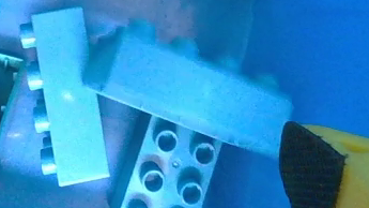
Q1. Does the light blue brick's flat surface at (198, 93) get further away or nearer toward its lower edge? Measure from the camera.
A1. Further away.

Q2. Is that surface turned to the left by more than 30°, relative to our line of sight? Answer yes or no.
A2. No.

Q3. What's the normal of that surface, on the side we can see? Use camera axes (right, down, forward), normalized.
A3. (0.27, 0.21, -0.94)

